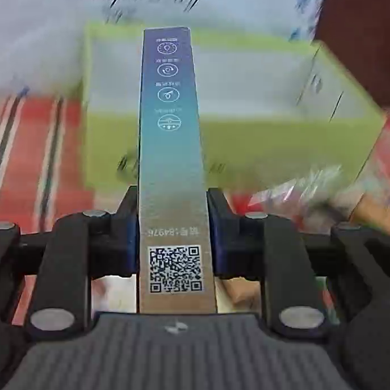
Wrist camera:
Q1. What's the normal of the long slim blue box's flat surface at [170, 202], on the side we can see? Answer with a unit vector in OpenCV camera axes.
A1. x=-0.05, y=-0.65, z=-0.76

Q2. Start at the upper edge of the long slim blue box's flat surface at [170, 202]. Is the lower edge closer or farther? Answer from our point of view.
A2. closer

